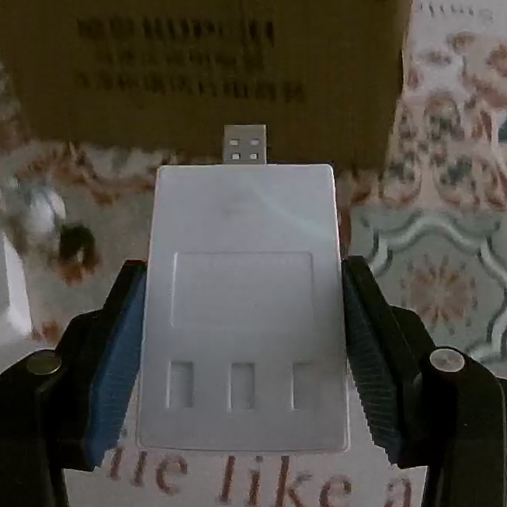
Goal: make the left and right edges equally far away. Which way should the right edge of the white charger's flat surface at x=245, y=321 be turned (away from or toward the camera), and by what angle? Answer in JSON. {"turn": "away", "degrees": 3}
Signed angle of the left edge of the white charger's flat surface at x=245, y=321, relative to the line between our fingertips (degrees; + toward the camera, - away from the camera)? -4
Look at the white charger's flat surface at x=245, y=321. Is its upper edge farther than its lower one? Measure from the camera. yep
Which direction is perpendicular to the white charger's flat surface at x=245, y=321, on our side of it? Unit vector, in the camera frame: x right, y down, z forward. [-0.03, -0.30, -0.95]
